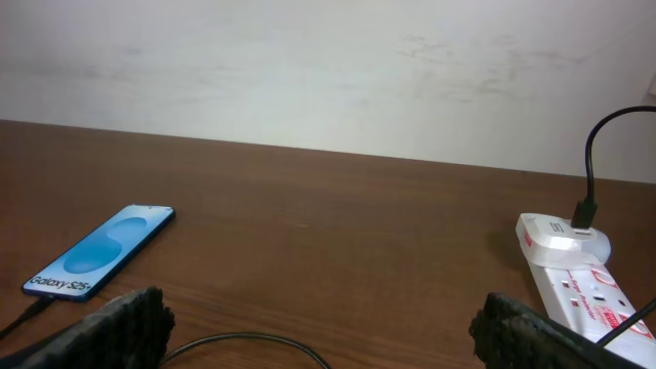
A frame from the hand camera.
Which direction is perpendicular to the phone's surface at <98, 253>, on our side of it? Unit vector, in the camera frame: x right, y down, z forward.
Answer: (0.00, -0.87, -0.48)
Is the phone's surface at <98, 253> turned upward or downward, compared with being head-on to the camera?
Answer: Up
